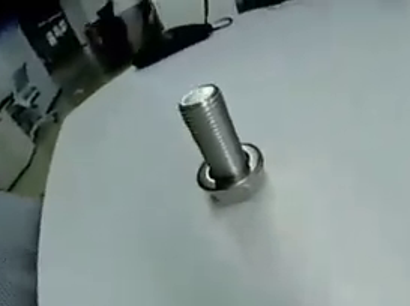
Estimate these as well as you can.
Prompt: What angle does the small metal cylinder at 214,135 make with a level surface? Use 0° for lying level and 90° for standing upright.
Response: 88°.

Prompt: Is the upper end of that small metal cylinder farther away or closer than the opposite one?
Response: Closer.

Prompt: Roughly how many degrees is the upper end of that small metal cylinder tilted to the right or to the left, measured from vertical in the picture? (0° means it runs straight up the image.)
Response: 27° left.

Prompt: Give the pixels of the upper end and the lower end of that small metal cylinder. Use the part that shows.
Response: 192,90 and 237,180

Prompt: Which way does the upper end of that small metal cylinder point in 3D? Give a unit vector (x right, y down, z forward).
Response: x=-0.42, y=-0.71, z=-0.56

